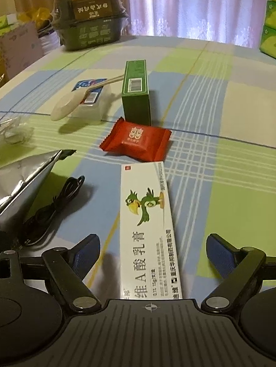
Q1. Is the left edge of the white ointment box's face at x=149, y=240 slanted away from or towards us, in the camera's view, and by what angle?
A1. 5 degrees away from us

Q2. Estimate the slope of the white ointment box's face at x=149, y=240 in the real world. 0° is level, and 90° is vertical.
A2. 3 degrees

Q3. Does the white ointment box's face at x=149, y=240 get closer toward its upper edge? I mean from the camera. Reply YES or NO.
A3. NO

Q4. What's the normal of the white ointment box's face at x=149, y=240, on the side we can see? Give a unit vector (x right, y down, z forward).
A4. (-0.12, -0.61, -0.79)

